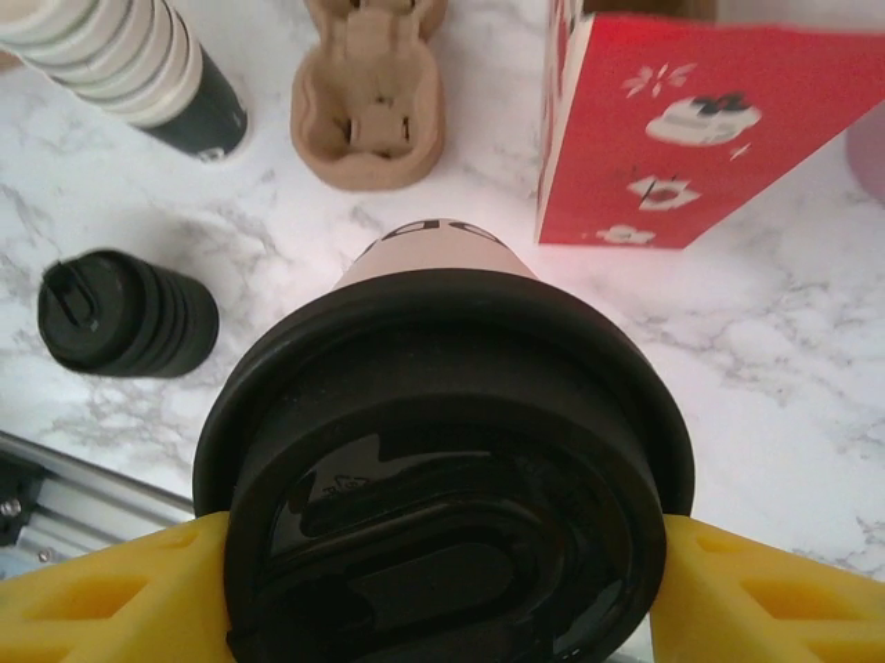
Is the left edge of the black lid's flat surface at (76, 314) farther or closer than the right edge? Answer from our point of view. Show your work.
Normal (right, down, forward): [-0.17, -0.12, -0.98]
Result: farther
